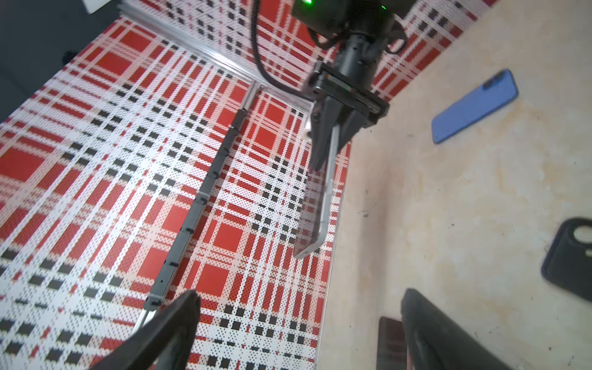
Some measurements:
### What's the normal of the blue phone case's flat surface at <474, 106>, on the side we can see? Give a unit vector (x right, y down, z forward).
(-0.91, -0.33, -0.23)

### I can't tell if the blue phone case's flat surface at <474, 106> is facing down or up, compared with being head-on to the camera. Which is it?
up

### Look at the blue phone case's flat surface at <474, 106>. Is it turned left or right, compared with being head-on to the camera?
left

